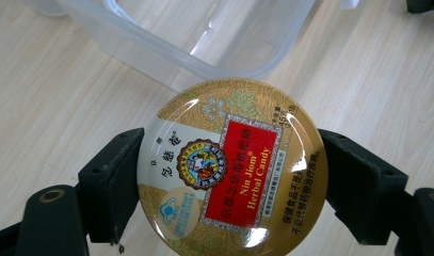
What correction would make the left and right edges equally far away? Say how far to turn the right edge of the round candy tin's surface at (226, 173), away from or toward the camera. turn it 4° toward the camera
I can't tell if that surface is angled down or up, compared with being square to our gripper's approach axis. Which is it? up
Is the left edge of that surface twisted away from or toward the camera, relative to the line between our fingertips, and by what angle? 1° away
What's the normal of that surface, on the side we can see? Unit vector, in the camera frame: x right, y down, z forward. [0.02, -0.04, -1.00]
